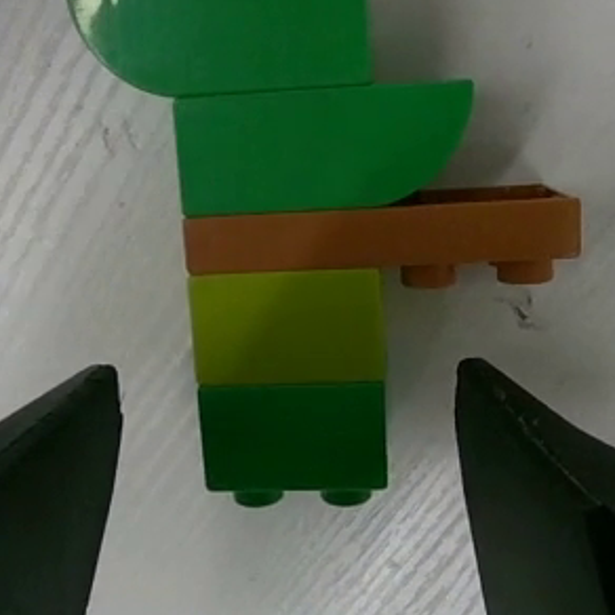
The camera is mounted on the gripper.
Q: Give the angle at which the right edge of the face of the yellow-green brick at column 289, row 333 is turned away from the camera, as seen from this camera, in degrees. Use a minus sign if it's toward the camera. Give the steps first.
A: Normal (right, down, forward): x=-0.09, y=0.24, z=-0.97
Result: -7
